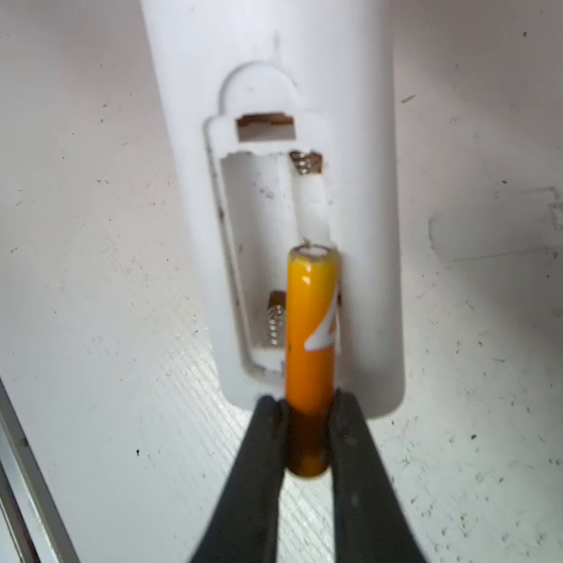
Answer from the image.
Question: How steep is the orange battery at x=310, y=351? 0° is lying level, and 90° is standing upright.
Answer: 26°.

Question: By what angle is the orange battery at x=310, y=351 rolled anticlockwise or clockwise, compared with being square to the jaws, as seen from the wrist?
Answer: Clockwise by 3°.

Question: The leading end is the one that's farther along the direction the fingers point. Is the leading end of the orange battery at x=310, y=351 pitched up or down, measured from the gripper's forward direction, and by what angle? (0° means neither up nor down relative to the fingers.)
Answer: Up by 70°.

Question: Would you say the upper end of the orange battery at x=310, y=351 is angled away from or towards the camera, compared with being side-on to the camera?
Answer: Towards.

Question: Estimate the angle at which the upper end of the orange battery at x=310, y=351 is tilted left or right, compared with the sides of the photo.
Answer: Right by 2°.

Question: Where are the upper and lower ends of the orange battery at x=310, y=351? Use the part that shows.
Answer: x=314, y=244 and x=305, y=477

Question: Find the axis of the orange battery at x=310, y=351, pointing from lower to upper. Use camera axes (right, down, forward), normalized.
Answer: [0.03, -0.93, -0.36]

